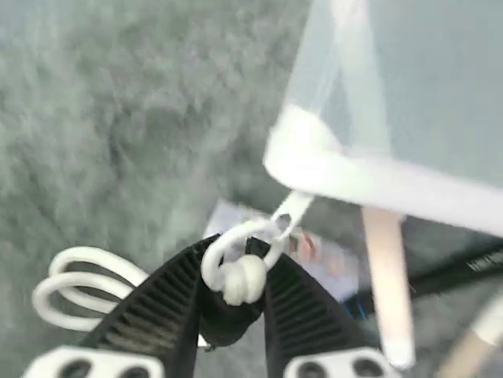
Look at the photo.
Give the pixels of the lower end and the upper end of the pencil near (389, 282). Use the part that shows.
(402, 368) and (378, 205)

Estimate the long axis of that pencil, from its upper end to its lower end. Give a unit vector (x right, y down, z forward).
x=0.22, y=0.95, z=0.22

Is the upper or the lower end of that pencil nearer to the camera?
upper

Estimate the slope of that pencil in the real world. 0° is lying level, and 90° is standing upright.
4°

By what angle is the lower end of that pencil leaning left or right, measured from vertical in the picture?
right by 8°

